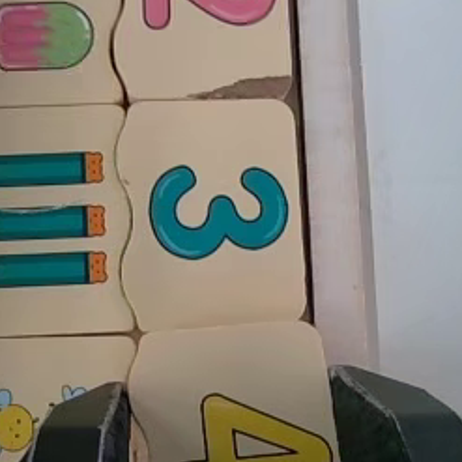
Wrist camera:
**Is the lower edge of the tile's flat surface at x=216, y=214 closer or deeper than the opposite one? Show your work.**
Normal (right, down, forward): (0.13, -0.24, -0.96)
Result: closer

